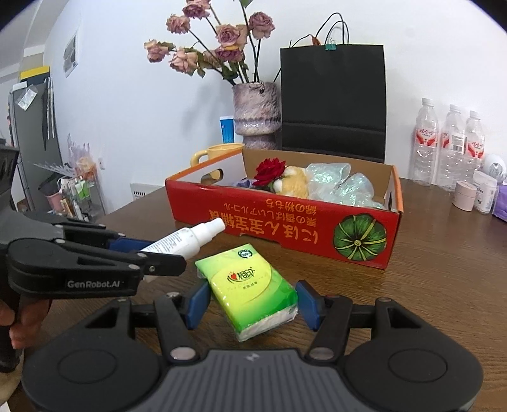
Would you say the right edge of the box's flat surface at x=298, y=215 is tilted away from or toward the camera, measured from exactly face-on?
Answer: toward
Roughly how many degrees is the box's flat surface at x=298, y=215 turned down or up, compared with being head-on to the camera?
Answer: down by 29°
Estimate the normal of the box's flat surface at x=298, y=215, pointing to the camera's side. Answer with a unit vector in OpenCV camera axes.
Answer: [-0.49, 0.43, -0.76]
